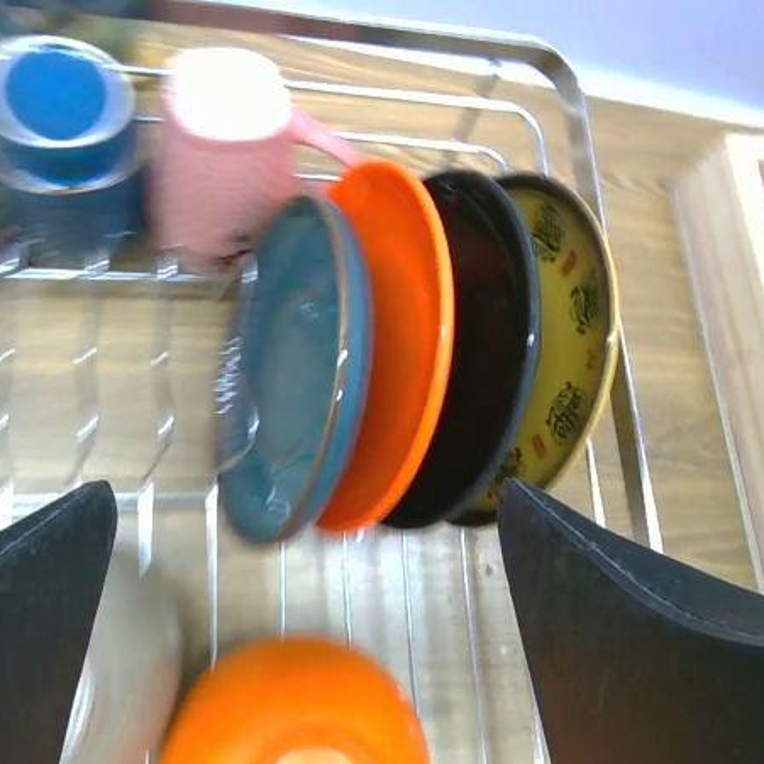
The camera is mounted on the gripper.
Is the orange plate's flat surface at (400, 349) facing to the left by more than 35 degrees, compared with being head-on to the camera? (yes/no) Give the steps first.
Normal (right, down, forward): (-0.84, -0.13, -0.53)
Result: Yes.

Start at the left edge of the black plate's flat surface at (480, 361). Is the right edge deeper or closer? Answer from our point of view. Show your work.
Normal (right, down, forward): (-0.80, -0.12, -0.59)
Result: Closer.

